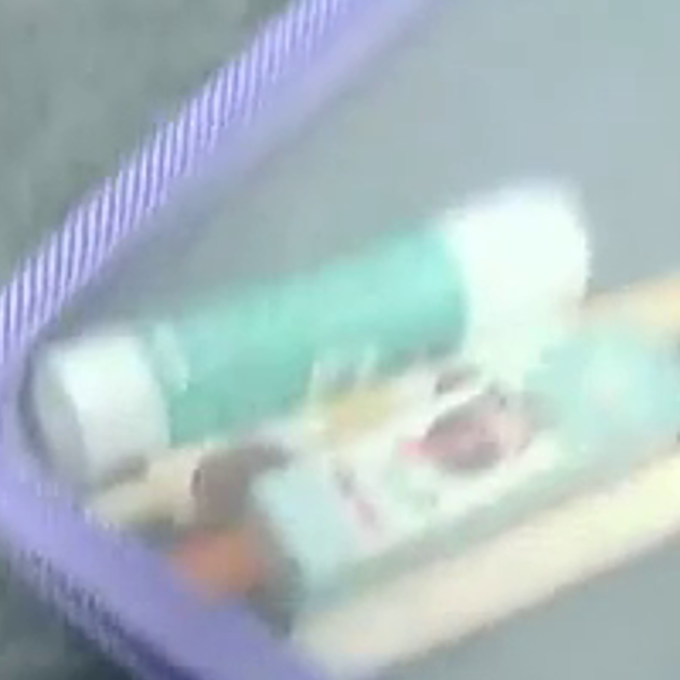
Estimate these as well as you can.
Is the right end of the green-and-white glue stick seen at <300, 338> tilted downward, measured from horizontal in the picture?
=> nope
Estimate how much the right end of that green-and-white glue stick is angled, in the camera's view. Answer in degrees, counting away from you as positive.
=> 26
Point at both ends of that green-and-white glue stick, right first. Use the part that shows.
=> <589, 236> and <37, 431>
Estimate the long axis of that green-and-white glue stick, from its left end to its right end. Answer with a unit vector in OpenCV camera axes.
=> (0.85, -0.29, 0.44)
